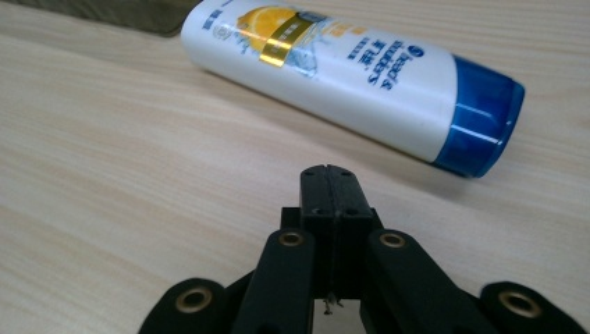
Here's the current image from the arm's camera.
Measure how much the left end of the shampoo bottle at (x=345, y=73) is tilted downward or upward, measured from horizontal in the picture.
20° up
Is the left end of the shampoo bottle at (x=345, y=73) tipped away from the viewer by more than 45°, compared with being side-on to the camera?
No
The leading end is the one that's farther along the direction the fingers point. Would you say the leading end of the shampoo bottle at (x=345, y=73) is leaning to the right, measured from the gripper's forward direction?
No
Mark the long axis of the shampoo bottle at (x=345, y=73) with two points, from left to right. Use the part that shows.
(x=184, y=16) and (x=513, y=133)
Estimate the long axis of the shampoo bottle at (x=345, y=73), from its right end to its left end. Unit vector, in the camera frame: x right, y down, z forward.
x=-0.84, y=-0.42, z=0.33
